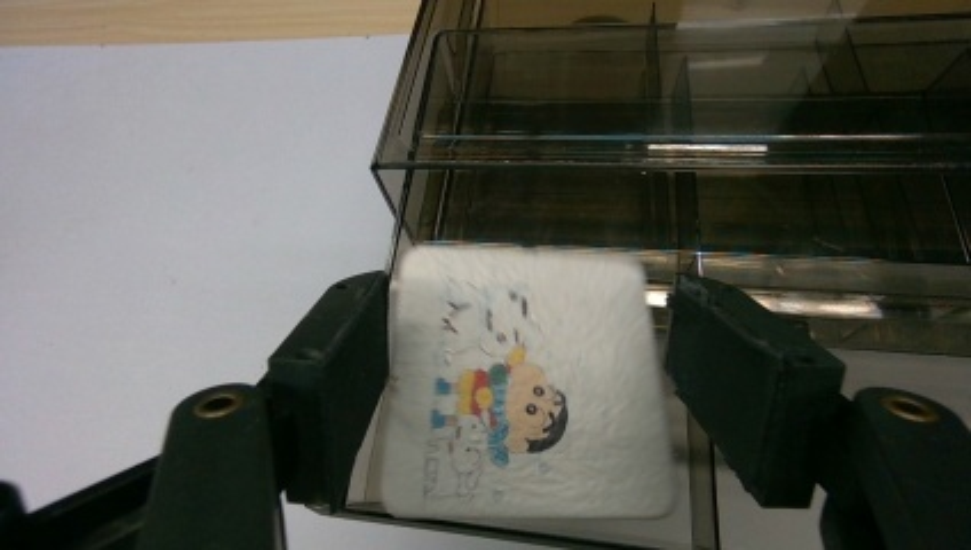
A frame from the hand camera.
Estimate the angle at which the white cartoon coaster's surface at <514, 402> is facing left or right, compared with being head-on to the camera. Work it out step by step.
Normal (right, down, forward): (0.01, -0.34, -0.94)
Result: right by 4°
